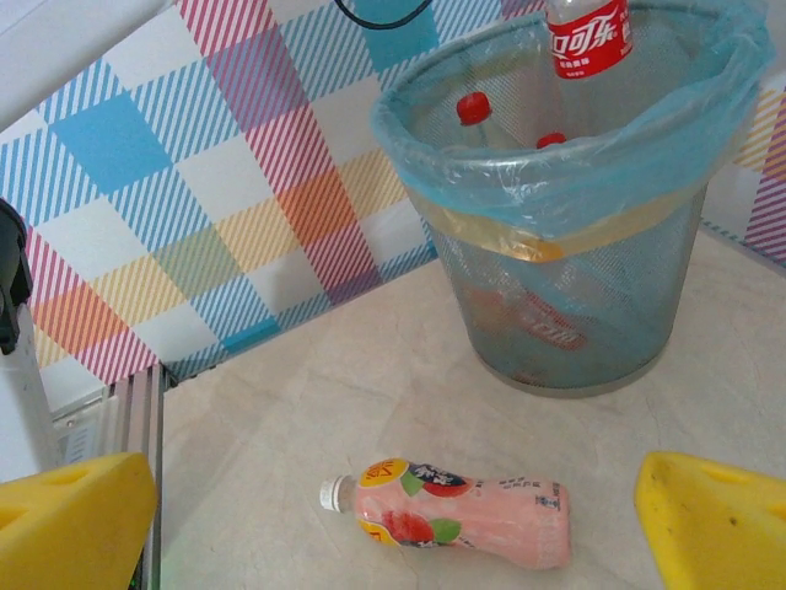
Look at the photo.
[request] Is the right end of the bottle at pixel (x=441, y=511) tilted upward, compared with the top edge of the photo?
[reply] no
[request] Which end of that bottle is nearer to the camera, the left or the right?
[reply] the right end
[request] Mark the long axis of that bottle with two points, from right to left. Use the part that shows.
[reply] (x=570, y=534) and (x=320, y=489)
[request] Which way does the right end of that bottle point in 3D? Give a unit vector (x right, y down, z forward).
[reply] (0.94, 0.02, -0.34)
